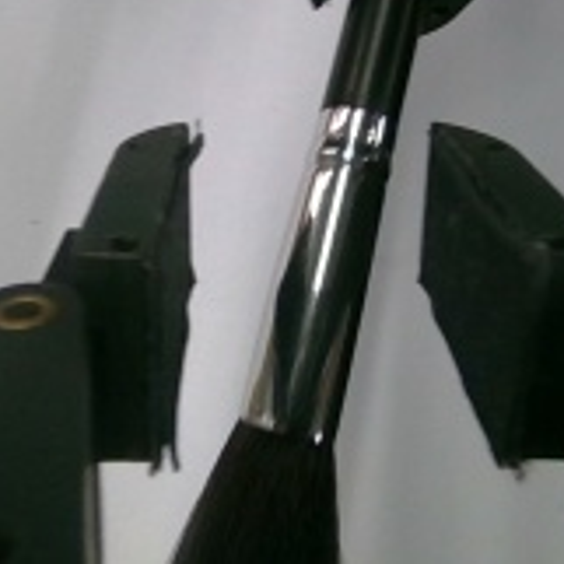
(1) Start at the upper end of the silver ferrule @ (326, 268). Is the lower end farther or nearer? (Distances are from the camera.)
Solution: nearer
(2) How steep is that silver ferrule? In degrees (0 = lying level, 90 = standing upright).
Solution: 2°
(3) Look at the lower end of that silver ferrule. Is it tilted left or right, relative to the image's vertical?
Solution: left
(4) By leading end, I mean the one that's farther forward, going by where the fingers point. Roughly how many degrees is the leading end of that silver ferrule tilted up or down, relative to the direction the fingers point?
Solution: up by 54°
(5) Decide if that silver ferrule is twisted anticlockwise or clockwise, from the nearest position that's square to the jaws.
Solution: clockwise
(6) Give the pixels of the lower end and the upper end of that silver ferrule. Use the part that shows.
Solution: (288, 435) and (362, 110)
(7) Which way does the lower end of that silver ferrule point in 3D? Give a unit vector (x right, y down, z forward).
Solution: x=-0.24, y=0.96, z=-0.15
